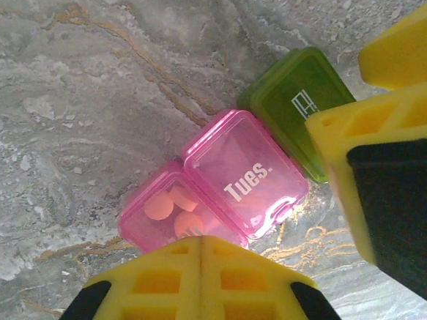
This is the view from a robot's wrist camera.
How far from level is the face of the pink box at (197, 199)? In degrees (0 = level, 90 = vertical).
5°.
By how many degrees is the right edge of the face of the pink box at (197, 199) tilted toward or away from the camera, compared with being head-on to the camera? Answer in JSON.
{"direction": "away", "degrees": 5}
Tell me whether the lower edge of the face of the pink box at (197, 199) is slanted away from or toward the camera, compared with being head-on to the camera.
Away.
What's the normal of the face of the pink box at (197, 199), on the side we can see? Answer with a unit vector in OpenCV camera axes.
x=0.14, y=0.21, z=-0.97
